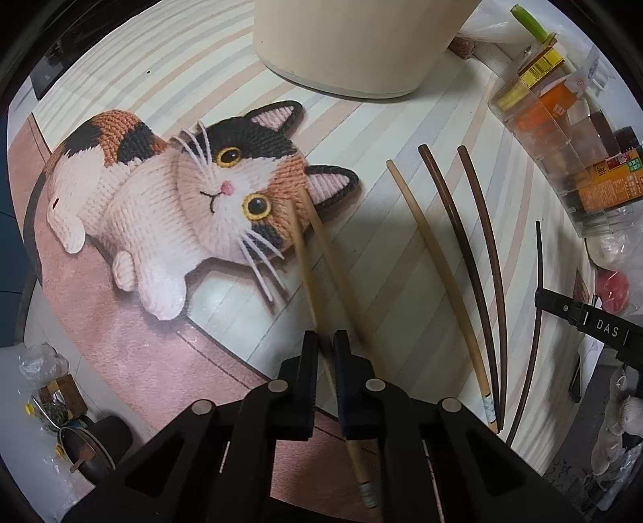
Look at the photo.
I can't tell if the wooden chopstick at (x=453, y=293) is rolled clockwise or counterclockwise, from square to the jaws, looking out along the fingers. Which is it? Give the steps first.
Ends: upper (x=387, y=161); lower (x=493, y=433)
Axis, lower to upper (right, down, forward): x=-0.45, y=-0.89, z=0.06
Fingers: x=0.00, y=-0.22, z=0.98
Result: Counterclockwise
